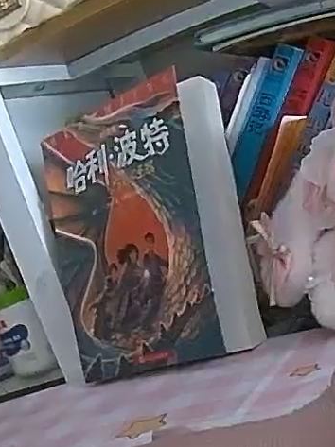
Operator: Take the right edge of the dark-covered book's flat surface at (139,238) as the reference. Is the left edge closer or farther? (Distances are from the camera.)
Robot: farther
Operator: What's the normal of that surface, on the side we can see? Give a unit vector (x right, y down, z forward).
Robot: x=-0.69, y=0.00, z=-0.73
